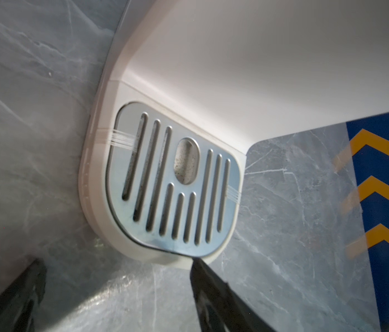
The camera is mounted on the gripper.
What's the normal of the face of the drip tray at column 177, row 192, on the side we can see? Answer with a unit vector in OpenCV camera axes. x=0.72, y=-0.04, z=-0.70
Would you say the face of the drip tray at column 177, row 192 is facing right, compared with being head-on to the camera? yes
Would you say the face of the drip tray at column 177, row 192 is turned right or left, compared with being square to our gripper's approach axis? right
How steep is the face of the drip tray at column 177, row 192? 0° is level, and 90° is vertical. 3°
